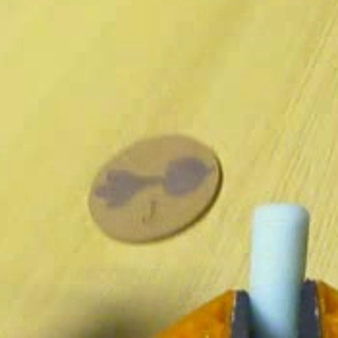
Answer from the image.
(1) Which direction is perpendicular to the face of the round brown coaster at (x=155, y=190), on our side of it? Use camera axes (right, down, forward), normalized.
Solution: (-0.34, -0.62, -0.70)
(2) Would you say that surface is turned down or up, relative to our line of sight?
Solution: up
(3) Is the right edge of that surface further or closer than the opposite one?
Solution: closer
